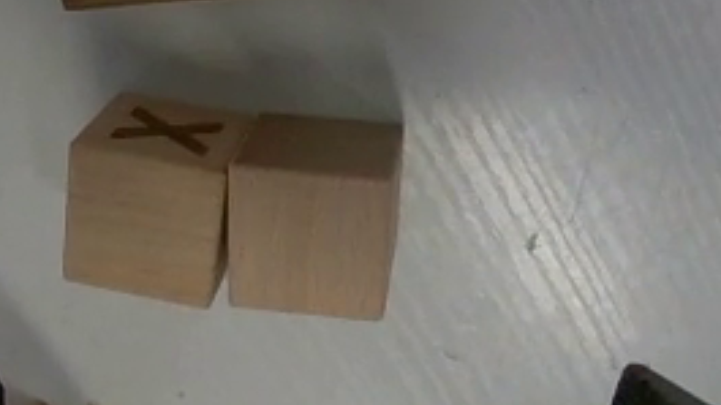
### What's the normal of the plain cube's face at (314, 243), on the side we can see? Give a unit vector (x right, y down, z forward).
(-0.06, 0.38, -0.92)

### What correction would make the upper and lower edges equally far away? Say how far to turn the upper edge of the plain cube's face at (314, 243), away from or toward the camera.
turn it away from the camera by 25 degrees

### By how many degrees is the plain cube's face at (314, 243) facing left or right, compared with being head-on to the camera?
left by 7 degrees

